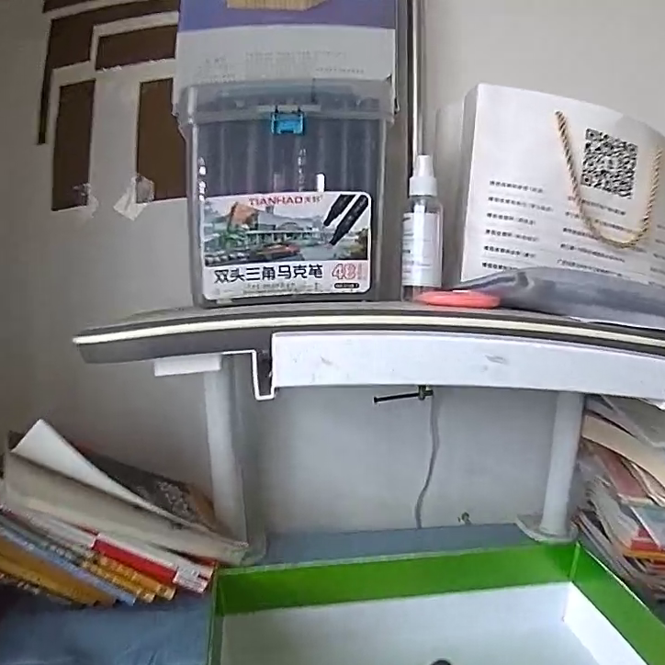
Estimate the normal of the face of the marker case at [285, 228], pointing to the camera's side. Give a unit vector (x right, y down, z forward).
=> x=0.11, y=0.06, z=-0.99
